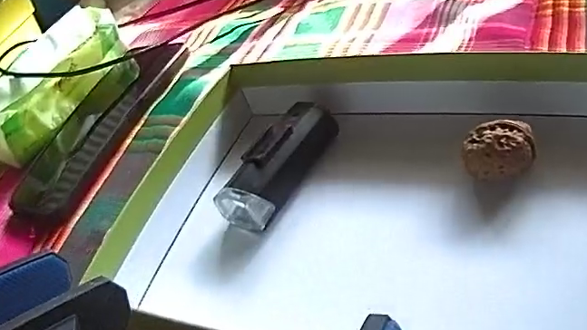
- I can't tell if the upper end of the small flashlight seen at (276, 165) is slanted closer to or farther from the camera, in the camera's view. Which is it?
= farther
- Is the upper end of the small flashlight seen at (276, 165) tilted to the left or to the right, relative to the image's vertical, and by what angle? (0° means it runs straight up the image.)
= 38° right
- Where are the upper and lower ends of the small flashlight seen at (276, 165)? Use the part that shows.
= (322, 106) and (231, 225)
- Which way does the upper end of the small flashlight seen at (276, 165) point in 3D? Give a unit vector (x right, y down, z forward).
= (0.55, -0.71, 0.44)
